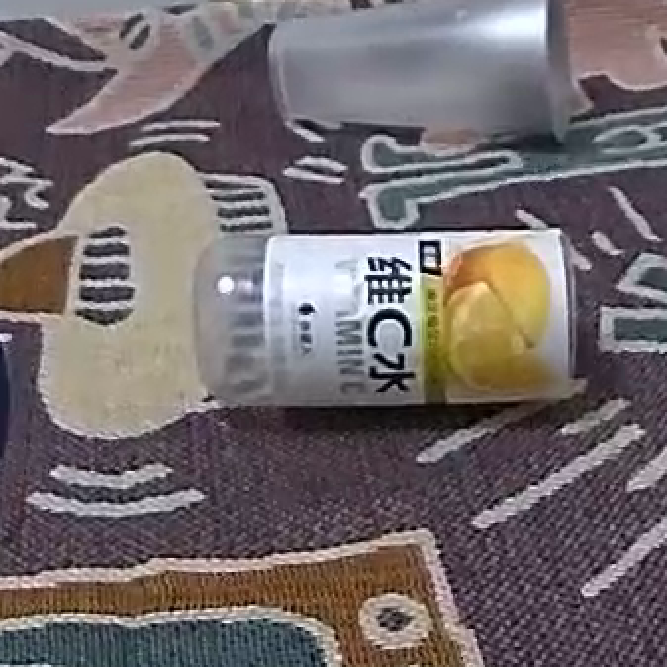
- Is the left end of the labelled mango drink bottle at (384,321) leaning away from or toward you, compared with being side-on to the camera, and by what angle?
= away by 2°
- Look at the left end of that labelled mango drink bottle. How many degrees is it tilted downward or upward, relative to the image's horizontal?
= down by 2°
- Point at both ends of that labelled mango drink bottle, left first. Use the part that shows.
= (194,326) and (574,311)
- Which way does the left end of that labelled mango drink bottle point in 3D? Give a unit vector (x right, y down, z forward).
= [-1.00, 0.04, 0.07]
